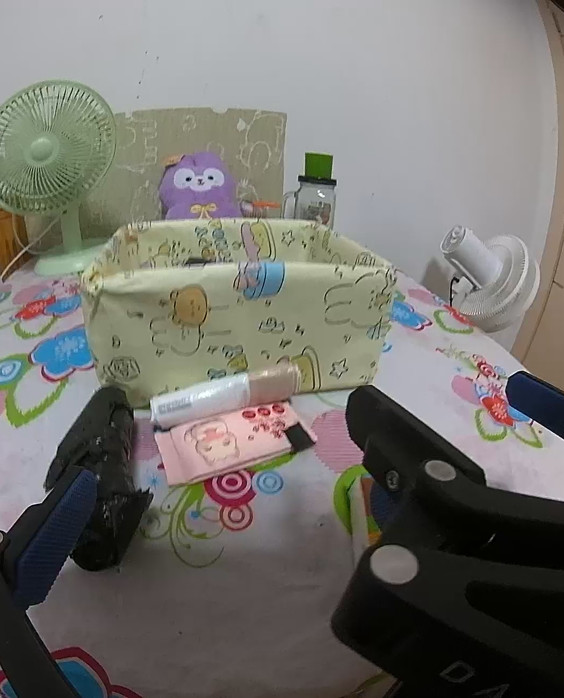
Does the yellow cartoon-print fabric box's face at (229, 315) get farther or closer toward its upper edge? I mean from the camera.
Closer.

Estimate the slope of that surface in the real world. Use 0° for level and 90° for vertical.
88 degrees.

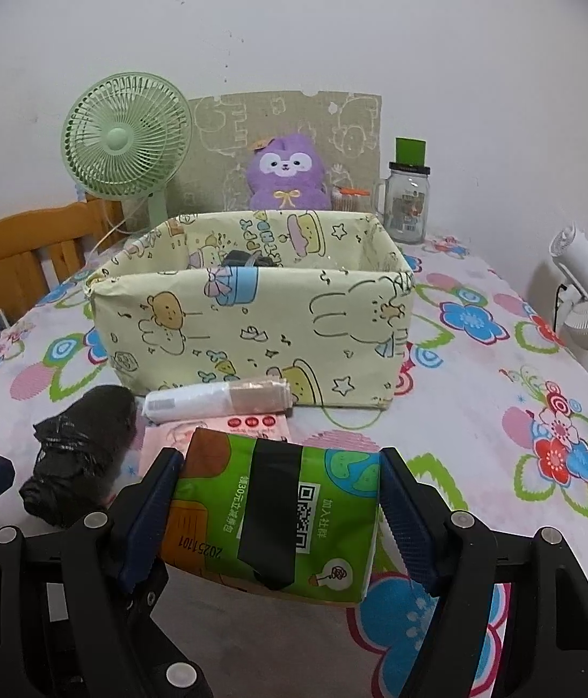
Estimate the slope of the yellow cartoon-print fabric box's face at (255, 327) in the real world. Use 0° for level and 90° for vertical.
89 degrees.

